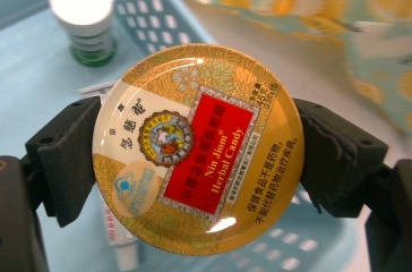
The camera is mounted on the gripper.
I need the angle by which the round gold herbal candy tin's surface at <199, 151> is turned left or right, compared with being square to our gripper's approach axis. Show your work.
Normal (right, down, forward): [0.17, 0.03, -0.99]
Fingers: [-0.11, -0.30, 0.95]
Result: right by 3°
